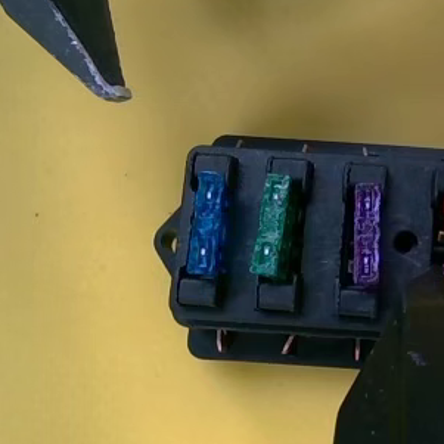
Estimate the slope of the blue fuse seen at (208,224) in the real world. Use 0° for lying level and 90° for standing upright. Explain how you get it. Ends: upper (212,172); lower (203,277)
Axis, lower to upper (right, down, forward): (0.08, -0.98, 0.20)
Up: (-0.26, -0.19, -0.95)
Result: 1°.
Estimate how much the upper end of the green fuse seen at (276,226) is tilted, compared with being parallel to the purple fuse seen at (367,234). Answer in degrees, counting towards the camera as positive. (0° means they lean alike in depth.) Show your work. Ends: upper (282,174); lower (270,279)
Axis, lower to upper (right, down, forward): (0.13, -0.98, 0.18)
Other ends: upper (369,183); lower (365,285)
Other axis, lower to upper: (0.09, -0.96, 0.26)
Result: 4
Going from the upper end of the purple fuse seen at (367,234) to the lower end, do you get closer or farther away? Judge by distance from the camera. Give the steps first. Ends: lower (365,285); upper (369,183)
Axis, upper to lower (right, down, forward): (-0.09, 0.96, -0.26)
Result: Closer.
